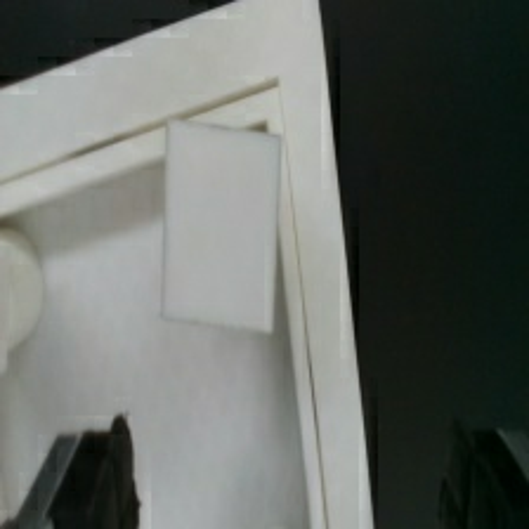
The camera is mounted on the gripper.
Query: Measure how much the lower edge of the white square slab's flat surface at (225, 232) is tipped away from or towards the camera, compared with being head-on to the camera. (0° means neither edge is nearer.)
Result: 3 deg away
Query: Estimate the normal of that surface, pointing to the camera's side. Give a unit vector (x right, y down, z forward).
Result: [0.00, 0.09, -1.00]
